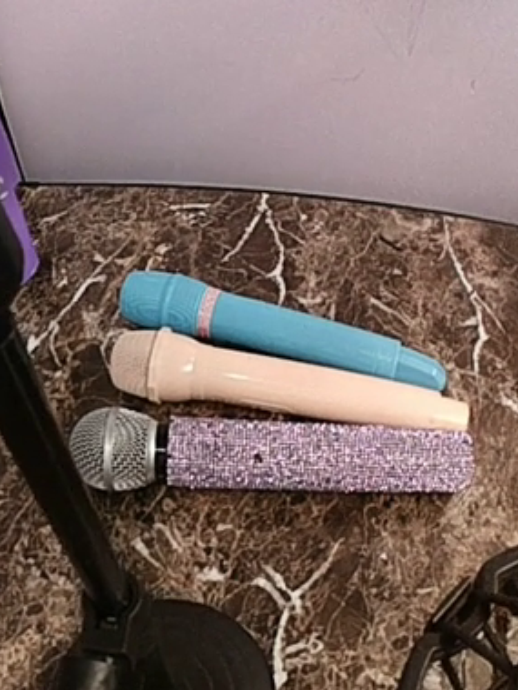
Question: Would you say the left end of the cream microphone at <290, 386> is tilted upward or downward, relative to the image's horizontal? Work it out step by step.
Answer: Ends: left <110, 359>; right <468, 418>
Result: up

